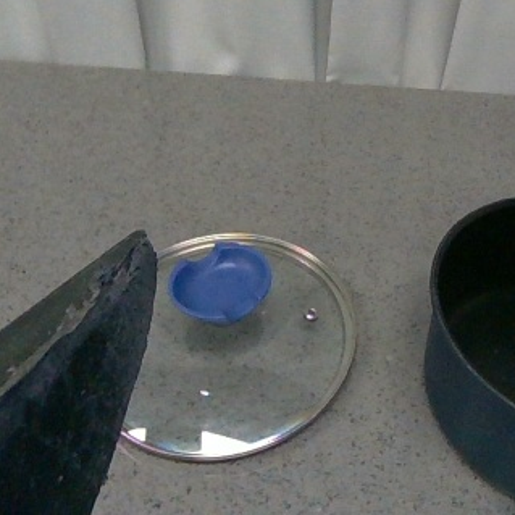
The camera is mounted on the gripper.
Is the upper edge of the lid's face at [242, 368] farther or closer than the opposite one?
Farther
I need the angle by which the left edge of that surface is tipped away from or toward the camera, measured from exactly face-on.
Away by 3 deg
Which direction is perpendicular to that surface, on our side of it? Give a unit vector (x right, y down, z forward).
x=-0.03, y=-0.70, z=-0.71
